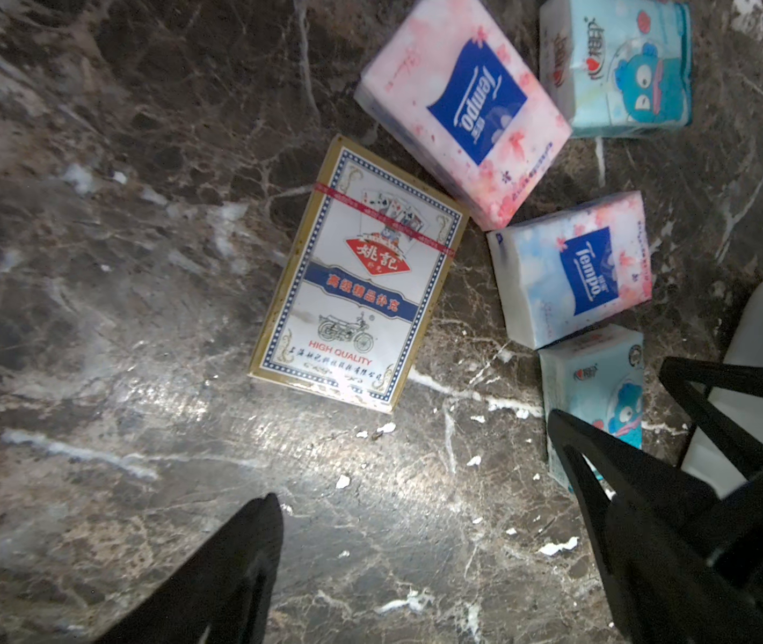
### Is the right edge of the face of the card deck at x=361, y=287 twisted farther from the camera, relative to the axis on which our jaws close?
Yes

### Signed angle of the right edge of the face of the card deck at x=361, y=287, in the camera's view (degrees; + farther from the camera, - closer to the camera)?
8

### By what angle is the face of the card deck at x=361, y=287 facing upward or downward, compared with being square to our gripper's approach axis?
Up by 15 deg

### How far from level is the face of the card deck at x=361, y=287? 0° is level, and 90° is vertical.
1 deg

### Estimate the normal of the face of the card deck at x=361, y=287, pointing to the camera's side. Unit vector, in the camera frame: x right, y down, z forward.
(0.18, 0.21, -0.96)

